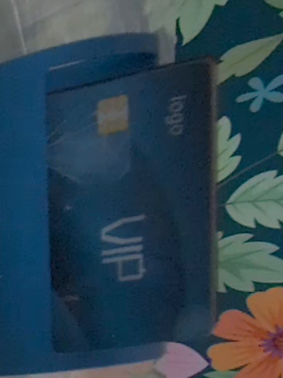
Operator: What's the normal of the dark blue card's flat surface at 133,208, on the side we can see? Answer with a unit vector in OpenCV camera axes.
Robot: (0.42, -0.19, -0.88)
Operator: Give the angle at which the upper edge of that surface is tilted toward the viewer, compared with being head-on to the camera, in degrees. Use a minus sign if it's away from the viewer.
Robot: -11
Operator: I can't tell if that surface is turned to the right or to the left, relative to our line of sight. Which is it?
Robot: right
